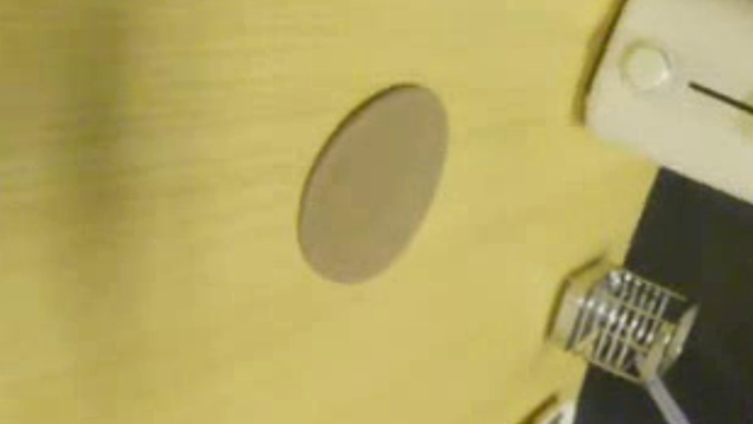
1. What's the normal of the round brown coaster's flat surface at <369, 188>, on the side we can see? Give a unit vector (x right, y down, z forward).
x=0.74, y=0.43, z=-0.51
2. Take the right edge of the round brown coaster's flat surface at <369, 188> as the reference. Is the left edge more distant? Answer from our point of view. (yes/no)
No.
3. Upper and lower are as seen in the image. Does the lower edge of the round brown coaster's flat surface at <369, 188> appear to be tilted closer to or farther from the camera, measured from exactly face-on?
Farther from the camera.
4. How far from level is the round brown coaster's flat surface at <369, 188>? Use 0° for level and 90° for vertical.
0°.
